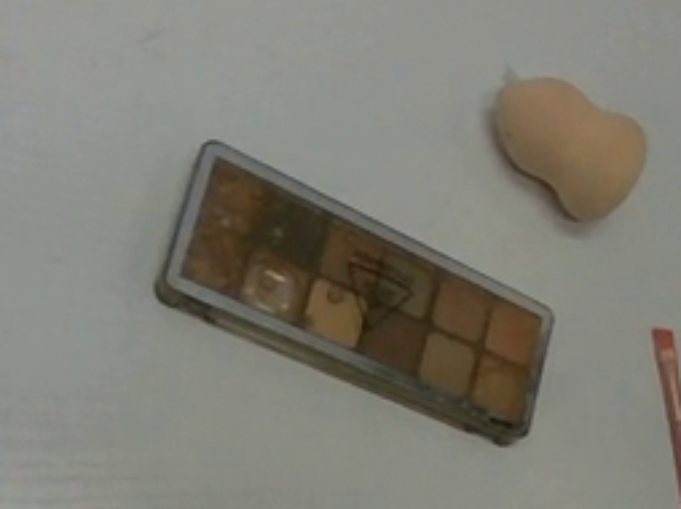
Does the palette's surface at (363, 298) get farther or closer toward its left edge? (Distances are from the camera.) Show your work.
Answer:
Normal (right, down, forward): x=0.37, y=-0.35, z=-0.86
Result: closer
